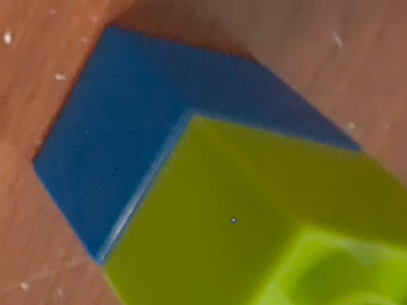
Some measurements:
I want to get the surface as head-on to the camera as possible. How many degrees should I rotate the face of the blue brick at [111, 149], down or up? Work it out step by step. Normal (right, down, forward): [-0.64, -0.03, -0.77]
Result: turn it down by 3 degrees
